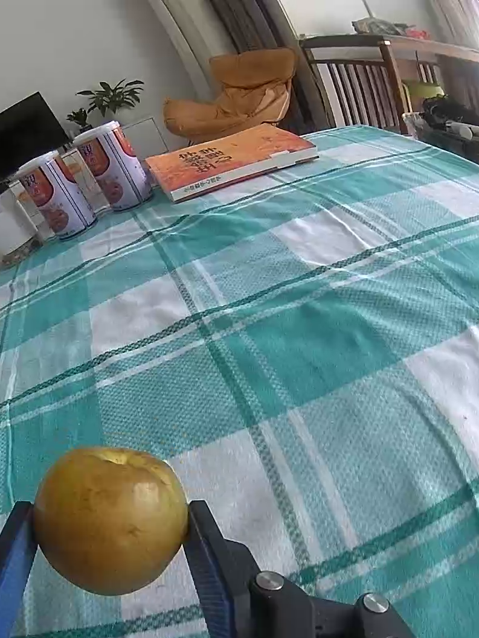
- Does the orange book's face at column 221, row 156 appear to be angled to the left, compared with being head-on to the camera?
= yes
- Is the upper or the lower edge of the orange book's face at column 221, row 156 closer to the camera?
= lower
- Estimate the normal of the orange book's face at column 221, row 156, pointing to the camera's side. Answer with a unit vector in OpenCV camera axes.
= x=-0.18, y=-0.69, z=-0.70
